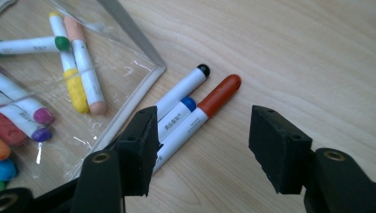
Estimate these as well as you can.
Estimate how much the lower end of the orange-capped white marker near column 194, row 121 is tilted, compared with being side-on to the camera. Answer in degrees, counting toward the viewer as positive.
5
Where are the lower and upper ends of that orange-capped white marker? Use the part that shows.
column 149, row 167 and column 238, row 76
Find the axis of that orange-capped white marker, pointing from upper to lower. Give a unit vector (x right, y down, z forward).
x=-0.70, y=0.70, z=-0.11
